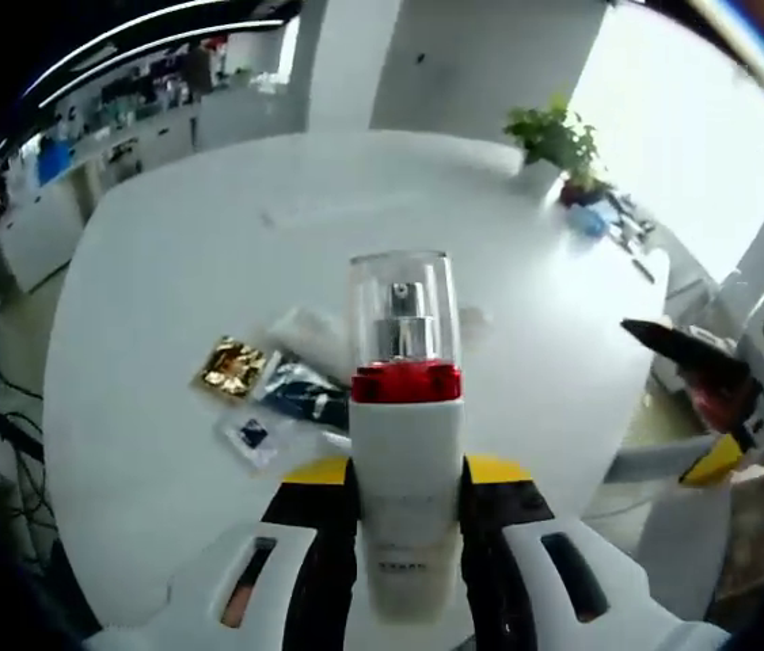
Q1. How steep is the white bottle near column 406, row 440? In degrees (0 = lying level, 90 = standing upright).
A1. 31 degrees

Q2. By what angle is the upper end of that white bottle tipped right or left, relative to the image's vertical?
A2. 3 degrees left

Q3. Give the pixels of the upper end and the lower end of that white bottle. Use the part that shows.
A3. column 396, row 252 and column 413, row 622

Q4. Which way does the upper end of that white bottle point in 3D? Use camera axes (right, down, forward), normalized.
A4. x=-0.05, y=-0.99, z=0.13

